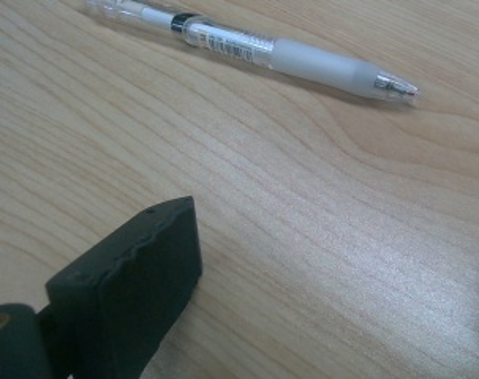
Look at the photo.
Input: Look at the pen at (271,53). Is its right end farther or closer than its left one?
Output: closer
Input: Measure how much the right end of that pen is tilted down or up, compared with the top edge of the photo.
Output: 16° down
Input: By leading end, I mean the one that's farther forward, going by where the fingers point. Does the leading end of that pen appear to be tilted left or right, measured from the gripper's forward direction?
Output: left
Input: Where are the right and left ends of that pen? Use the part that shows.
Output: (417,95) and (87,1)
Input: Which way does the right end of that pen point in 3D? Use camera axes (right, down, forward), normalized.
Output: (0.84, 0.33, -0.43)
